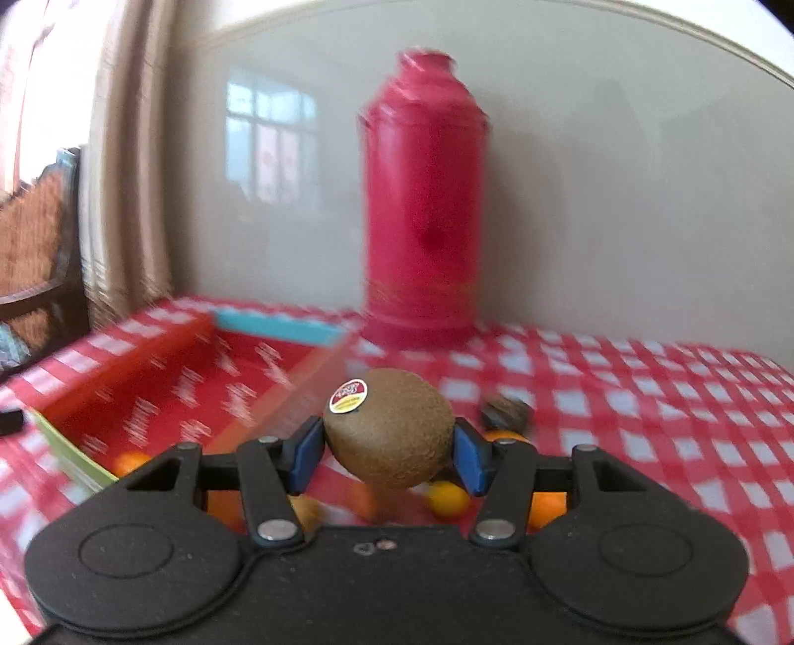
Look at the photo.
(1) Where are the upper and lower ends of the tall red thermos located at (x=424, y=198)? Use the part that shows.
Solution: (x=423, y=49) and (x=421, y=349)
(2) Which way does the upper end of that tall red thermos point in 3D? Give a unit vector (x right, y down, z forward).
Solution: [0.00, -0.94, -0.35]
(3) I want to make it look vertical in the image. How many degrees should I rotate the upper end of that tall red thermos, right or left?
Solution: 0 degrees.
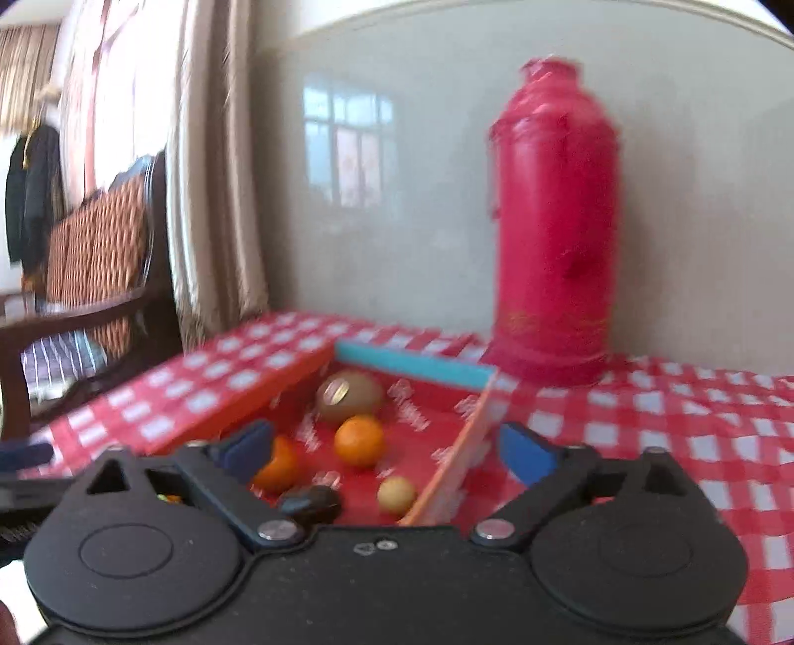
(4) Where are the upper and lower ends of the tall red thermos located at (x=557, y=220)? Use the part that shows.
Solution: (x=538, y=57) and (x=552, y=386)
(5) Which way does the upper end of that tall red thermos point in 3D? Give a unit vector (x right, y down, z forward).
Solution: [-0.10, -0.95, -0.31]
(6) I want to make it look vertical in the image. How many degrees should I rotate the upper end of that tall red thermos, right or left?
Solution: Turn it 2 degrees right.
